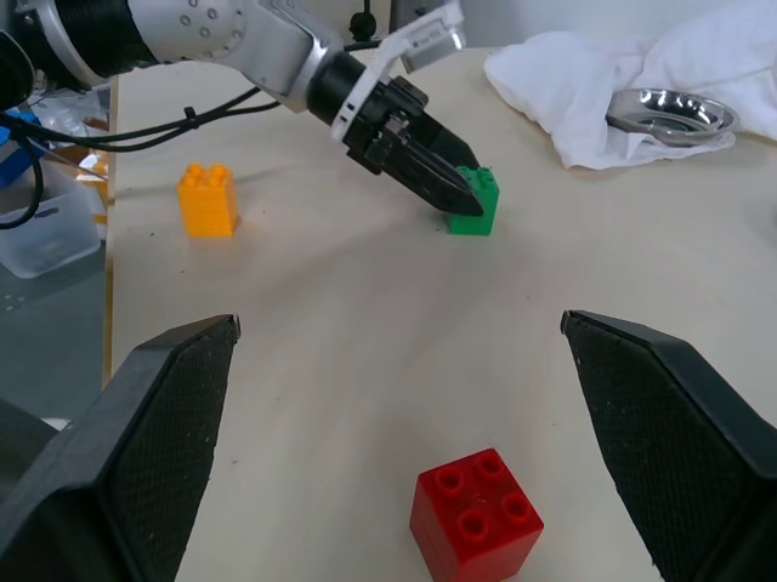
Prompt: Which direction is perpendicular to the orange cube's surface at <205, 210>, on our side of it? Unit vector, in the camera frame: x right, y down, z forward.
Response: (0.08, 0.66, -0.75)

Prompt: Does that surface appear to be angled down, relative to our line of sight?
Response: Yes.

